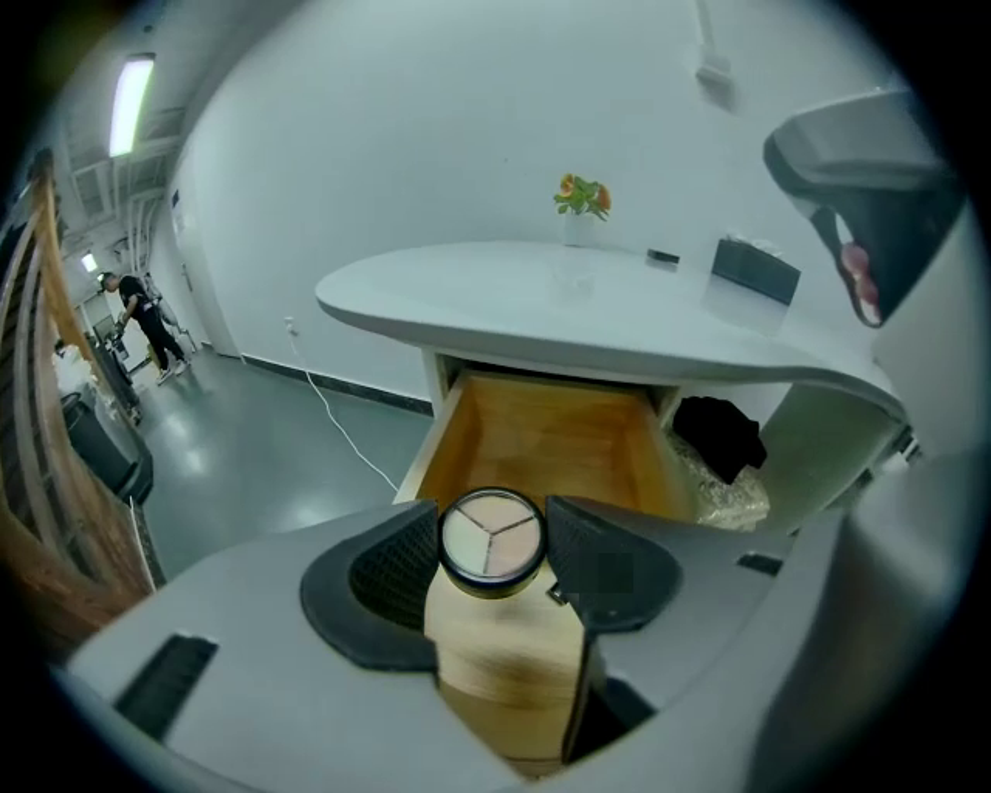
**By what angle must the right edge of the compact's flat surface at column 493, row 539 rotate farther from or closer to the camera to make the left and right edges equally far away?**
0°

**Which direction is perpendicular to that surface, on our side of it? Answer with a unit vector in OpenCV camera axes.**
(0.00, -0.65, -0.76)

